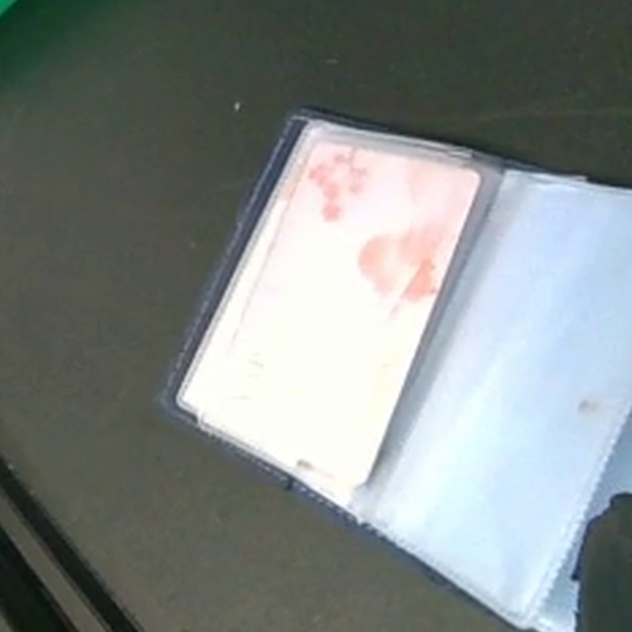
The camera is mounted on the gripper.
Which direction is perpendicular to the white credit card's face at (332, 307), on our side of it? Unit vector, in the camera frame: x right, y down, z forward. x=-0.56, y=-0.29, z=-0.78
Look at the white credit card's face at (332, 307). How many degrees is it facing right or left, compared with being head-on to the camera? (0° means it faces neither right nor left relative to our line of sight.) 35 deg left
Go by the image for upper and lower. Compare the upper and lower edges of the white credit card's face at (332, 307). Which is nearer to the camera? Lower
